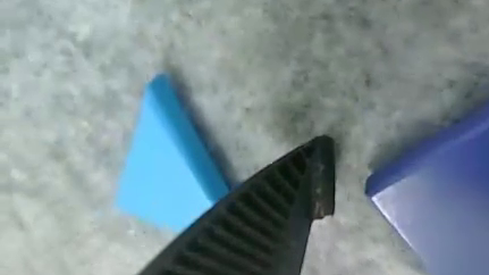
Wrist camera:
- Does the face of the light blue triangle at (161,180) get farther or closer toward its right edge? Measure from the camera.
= Closer.
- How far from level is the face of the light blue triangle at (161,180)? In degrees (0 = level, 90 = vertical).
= 5°.
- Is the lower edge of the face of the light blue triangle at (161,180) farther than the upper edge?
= Yes.
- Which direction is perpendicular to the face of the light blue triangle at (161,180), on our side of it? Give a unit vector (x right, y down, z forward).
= (-0.35, 0.49, -0.80)
